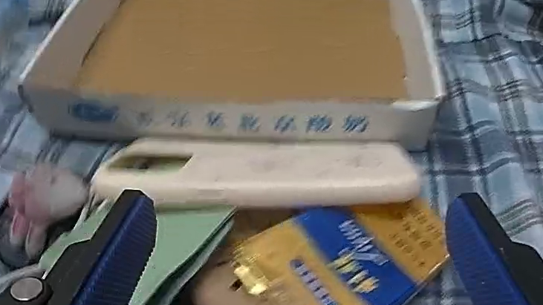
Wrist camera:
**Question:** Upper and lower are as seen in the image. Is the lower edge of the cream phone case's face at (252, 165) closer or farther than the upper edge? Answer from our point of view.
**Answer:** closer

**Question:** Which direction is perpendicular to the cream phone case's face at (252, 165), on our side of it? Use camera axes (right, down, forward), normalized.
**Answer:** [-0.02, -0.95, -0.31]

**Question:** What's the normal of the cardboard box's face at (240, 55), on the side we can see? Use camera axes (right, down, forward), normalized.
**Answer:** [-0.03, -0.64, -0.77]

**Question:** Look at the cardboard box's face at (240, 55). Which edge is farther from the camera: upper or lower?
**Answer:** upper

